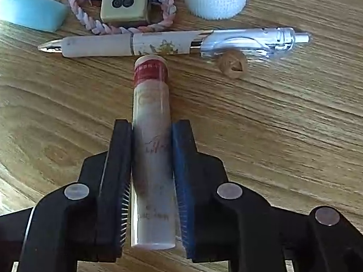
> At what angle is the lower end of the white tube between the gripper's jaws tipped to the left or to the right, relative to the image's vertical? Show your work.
Ends: lower 154,250; upper 149,55
Result: to the right by 1°
